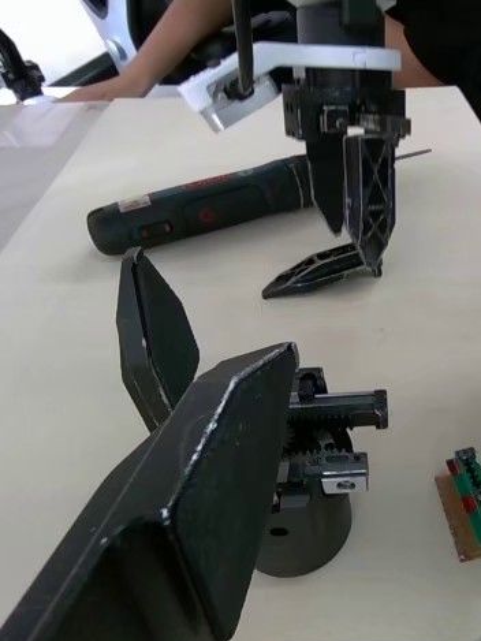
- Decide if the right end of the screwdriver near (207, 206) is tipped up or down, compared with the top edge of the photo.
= up
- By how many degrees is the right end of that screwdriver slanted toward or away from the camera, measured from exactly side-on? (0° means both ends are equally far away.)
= away from the camera by 6°
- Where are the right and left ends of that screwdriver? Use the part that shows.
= (312, 179) and (90, 236)
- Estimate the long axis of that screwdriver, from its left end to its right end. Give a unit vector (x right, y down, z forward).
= x=0.94, y=-0.34, z=0.09
